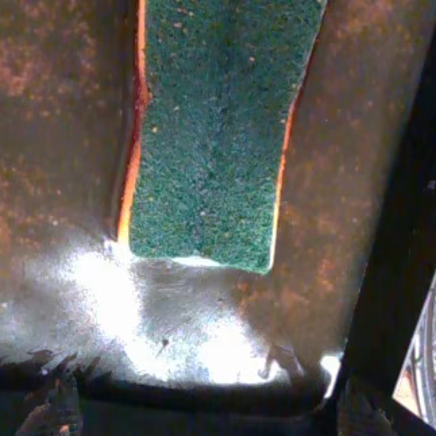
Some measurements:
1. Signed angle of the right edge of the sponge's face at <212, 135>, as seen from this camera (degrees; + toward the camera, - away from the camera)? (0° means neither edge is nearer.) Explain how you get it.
Normal (right, down, forward): [0.13, 0.26, -0.96]
Result: -7
